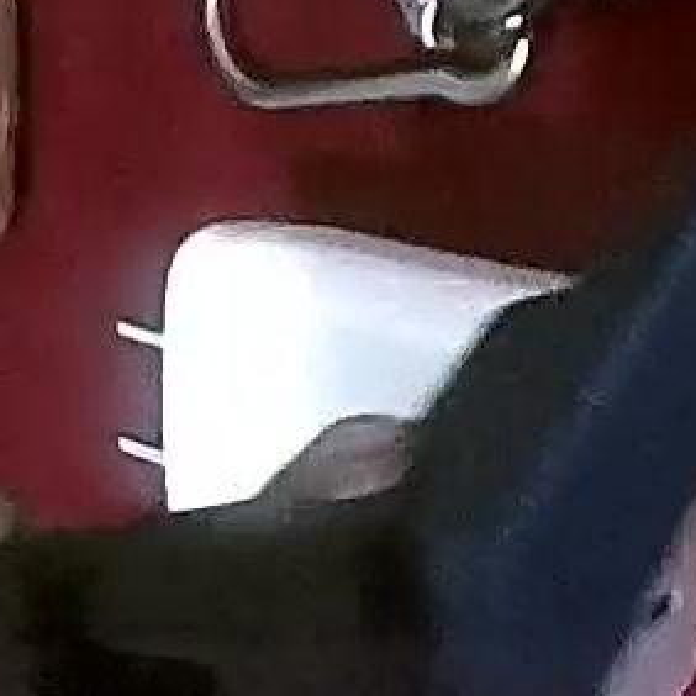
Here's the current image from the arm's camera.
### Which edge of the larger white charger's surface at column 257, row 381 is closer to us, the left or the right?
the right edge

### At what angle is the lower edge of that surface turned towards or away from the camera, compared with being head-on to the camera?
away from the camera by 6 degrees

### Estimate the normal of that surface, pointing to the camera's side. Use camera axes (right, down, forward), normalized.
x=-0.57, y=0.06, z=-0.82

